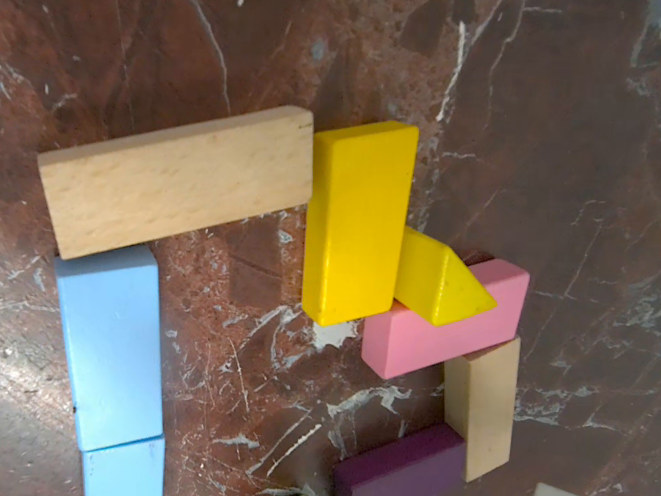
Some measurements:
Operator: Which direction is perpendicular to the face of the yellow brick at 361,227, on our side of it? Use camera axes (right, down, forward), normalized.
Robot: x=0.51, y=0.38, z=-0.77
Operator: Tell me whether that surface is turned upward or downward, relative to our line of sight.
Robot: Downward
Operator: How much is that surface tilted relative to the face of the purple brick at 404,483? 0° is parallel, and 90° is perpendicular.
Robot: 3 degrees
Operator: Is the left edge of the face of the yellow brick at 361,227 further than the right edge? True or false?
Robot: False
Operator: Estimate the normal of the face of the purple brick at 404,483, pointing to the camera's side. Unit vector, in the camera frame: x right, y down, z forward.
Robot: x=0.53, y=0.33, z=-0.78
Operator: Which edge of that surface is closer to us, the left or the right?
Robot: The left edge
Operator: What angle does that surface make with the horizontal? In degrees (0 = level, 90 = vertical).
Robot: 3 degrees
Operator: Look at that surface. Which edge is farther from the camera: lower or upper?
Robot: The lower edge
